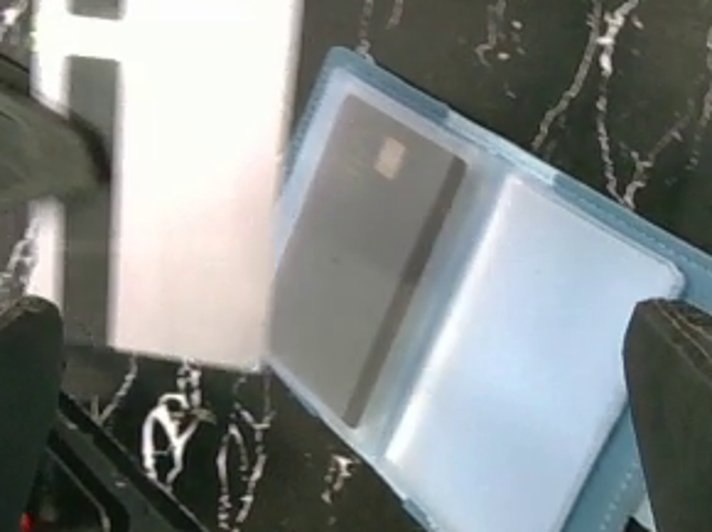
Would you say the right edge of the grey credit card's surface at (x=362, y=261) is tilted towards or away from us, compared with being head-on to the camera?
towards
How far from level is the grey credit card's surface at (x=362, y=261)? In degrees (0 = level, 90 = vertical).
2 deg
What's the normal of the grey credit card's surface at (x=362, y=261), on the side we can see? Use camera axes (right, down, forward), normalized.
(-0.70, -0.03, -0.71)
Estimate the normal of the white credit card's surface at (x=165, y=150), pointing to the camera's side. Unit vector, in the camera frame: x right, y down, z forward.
(-0.17, 0.27, -0.95)
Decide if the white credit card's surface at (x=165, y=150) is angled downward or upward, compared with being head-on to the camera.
down
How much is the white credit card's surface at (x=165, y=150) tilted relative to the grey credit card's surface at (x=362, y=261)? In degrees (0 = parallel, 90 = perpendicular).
38 deg
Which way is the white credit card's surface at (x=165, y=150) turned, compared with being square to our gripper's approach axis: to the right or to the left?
left
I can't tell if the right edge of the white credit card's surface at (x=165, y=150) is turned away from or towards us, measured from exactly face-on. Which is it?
towards
